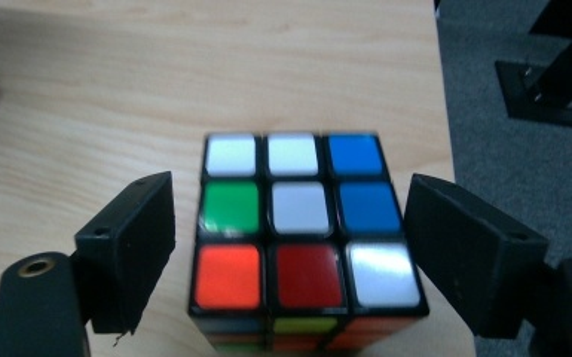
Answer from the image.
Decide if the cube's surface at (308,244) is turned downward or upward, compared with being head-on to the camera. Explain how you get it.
Normal (right, down, forward): [0.06, -0.57, -0.82]
Result: up
